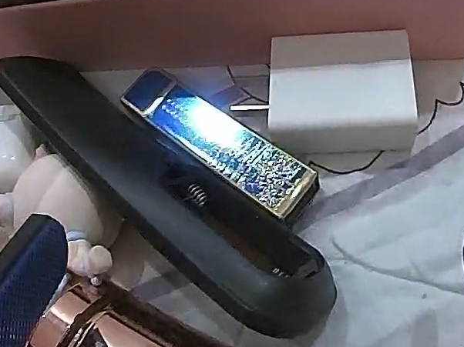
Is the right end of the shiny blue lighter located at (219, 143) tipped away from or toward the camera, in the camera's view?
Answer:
Toward.
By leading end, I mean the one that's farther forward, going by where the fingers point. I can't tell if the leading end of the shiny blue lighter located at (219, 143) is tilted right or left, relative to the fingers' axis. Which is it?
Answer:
Left.
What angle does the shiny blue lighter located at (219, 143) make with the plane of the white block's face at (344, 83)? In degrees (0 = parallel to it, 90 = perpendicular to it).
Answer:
0 degrees.
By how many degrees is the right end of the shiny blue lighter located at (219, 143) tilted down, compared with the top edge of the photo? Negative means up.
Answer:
35
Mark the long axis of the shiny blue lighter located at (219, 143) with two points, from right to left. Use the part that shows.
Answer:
(308, 204) and (133, 81)
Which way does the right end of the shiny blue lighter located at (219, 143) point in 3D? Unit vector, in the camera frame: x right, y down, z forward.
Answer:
x=0.75, y=0.54, z=-0.38
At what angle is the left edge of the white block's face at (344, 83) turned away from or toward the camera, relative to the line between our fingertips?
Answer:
10 degrees away.
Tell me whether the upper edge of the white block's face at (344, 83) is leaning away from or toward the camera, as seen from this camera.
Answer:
Away.
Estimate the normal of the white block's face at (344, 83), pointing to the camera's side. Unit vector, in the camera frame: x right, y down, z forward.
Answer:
x=-0.23, y=-0.33, z=-0.92
